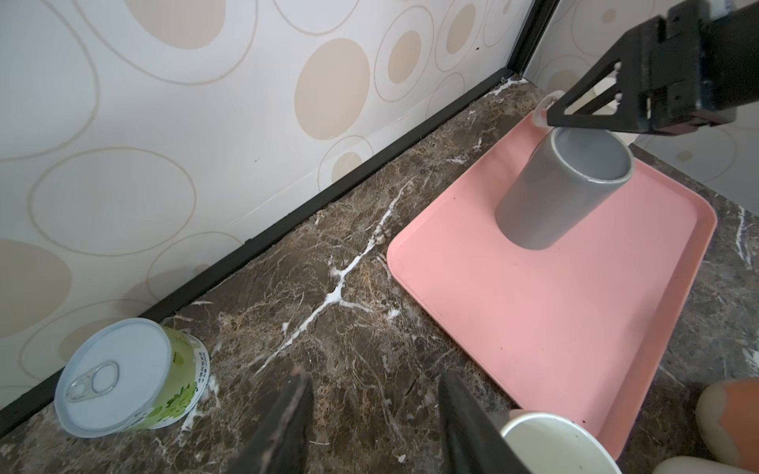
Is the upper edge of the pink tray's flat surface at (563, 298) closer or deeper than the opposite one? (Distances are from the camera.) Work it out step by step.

Normal (right, down, forward): x=0.04, y=-0.48, z=-0.88
Result: deeper

